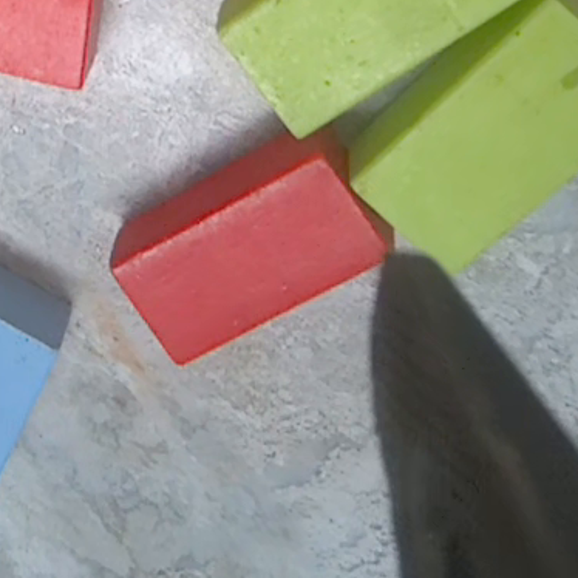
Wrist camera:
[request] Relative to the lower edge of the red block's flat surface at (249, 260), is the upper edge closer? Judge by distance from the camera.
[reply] yes
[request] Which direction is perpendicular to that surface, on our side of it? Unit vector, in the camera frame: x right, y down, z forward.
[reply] x=-0.06, y=0.66, z=-0.75
